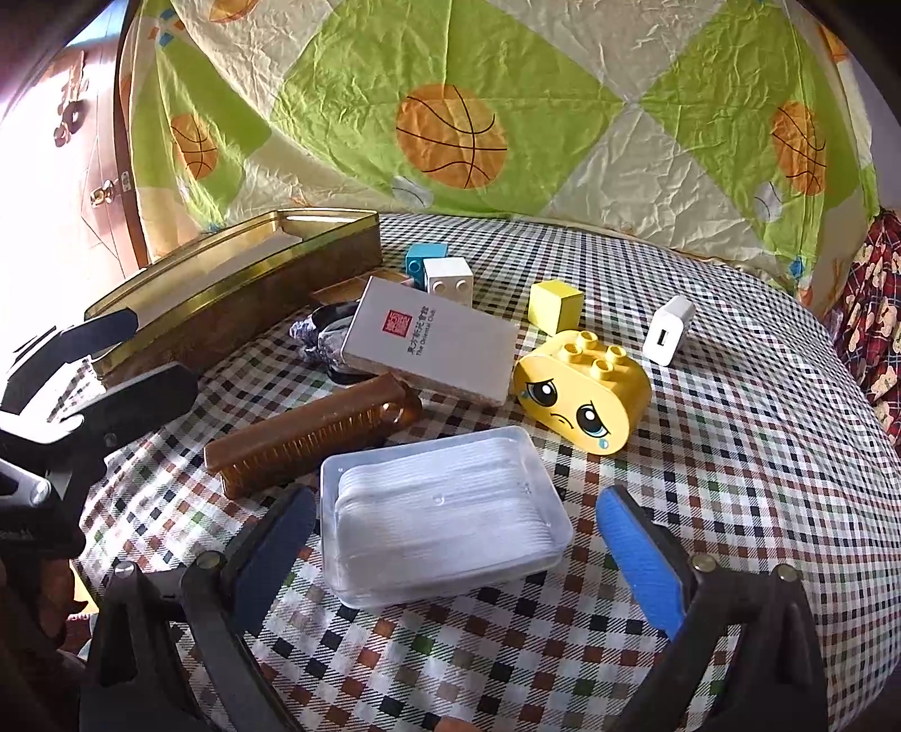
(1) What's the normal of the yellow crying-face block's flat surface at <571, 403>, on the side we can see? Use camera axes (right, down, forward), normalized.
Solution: x=-0.72, y=0.36, z=-0.60
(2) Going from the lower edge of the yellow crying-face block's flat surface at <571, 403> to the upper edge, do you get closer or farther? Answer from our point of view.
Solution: closer
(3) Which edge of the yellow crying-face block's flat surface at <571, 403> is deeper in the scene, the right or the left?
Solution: left
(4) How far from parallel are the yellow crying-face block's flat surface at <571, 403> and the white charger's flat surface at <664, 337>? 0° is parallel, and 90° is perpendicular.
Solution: 5°
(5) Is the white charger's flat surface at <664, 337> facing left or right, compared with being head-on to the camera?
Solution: left
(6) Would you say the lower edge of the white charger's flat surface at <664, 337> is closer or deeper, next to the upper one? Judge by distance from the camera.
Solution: deeper
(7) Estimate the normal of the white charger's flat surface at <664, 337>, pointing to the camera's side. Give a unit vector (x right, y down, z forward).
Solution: x=-0.77, y=0.36, z=-0.53
